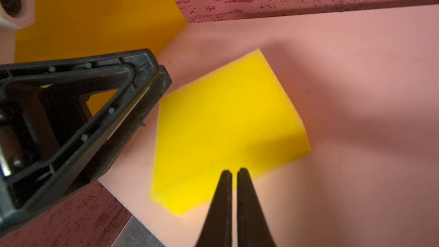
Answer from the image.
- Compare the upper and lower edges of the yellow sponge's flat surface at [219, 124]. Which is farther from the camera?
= Upper
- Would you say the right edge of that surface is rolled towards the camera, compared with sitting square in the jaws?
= Yes
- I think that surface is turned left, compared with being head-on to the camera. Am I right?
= Yes
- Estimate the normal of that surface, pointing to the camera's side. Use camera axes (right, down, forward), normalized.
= x=-0.42, y=-0.56, z=-0.72
